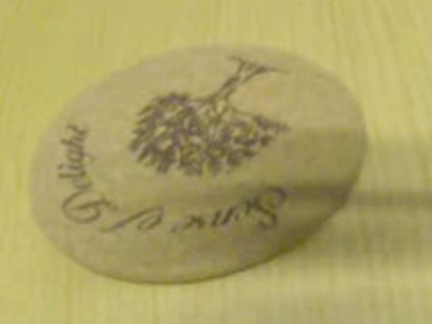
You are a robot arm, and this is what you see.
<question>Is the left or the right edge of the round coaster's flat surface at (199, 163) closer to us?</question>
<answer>right</answer>
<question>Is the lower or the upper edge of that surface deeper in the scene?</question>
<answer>upper</answer>
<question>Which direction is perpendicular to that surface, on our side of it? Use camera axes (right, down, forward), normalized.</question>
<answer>x=-0.22, y=-0.61, z=-0.76</answer>
